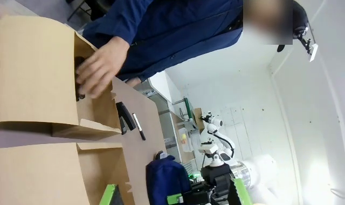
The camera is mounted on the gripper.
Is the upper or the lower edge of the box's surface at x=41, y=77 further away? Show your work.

Normal (right, down, forward): x=0.89, y=-0.31, z=-0.34
Result: Upper.

